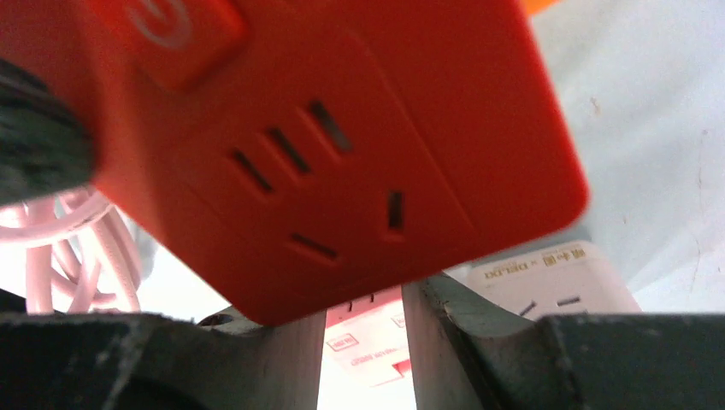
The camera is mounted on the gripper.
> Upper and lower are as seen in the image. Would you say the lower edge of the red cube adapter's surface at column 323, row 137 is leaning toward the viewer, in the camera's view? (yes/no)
no
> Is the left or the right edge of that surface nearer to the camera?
right
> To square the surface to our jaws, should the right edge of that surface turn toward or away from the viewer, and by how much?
turn it 7 degrees away from the viewer
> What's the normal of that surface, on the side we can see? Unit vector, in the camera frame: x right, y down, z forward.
x=-0.13, y=0.54, z=-0.83
